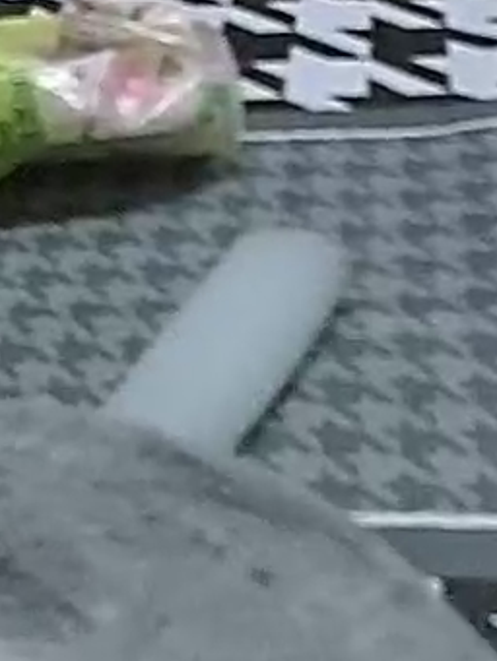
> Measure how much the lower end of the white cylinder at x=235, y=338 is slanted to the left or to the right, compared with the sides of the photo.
39° left
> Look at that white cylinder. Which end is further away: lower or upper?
upper
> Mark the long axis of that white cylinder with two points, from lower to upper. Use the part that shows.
x=150, y=445 and x=321, y=232
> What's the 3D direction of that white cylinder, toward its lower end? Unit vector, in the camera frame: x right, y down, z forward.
x=-0.49, y=0.62, z=-0.62
